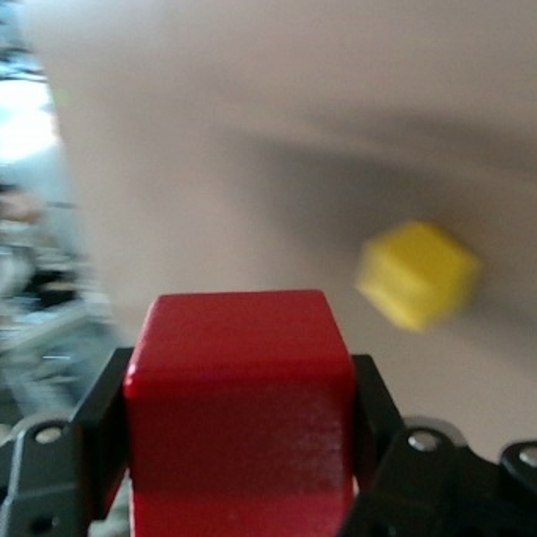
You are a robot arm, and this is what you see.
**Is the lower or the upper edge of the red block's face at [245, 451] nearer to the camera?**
the upper edge

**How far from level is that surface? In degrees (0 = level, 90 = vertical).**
61 degrees

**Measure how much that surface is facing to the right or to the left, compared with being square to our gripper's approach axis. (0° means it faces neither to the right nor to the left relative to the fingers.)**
to the right by 4 degrees

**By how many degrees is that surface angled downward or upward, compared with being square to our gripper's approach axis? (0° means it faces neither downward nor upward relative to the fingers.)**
downward by 4 degrees

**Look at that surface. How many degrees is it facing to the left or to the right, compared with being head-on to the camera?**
to the right by 1 degree

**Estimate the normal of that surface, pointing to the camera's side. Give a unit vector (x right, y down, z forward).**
x=0.04, y=0.34, z=-0.94

